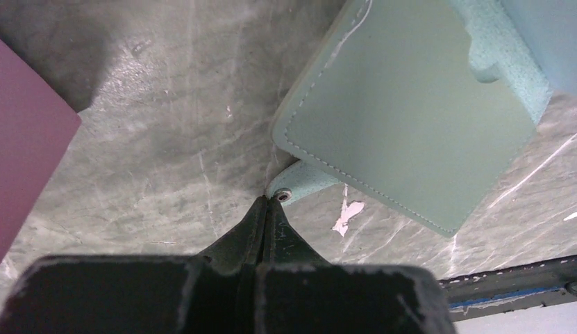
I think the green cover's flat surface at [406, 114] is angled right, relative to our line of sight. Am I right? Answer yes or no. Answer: yes
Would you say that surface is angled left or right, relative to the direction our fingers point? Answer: right
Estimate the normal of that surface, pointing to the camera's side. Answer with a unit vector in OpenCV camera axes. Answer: (0.35, 0.44, -0.83)
